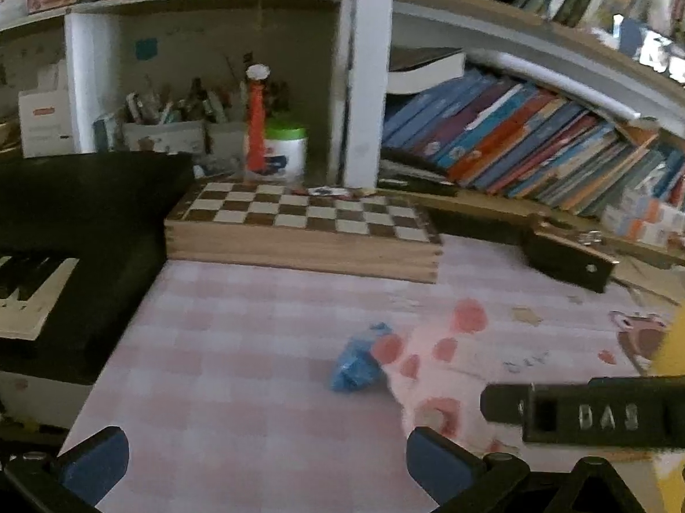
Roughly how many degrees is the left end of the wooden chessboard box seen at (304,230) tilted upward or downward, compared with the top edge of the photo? upward by 8 deg
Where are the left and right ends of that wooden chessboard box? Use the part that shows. (166,214) and (441,252)
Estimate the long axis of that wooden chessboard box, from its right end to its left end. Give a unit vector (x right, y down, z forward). (-0.99, -0.15, -0.04)
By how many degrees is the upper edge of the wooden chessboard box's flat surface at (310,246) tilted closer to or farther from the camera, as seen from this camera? closer to the camera by 20 deg
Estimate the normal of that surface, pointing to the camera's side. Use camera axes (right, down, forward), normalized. (0.04, 0.36, -0.93)
